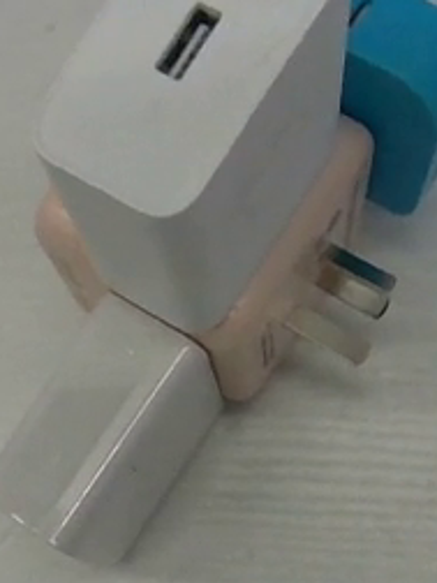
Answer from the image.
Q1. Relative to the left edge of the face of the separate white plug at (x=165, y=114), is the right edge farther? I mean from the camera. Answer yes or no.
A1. No

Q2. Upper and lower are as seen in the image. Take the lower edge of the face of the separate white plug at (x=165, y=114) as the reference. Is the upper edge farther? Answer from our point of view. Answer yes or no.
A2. Yes

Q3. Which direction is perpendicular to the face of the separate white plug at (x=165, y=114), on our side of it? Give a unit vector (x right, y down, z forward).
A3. [-0.10, -0.25, -0.96]

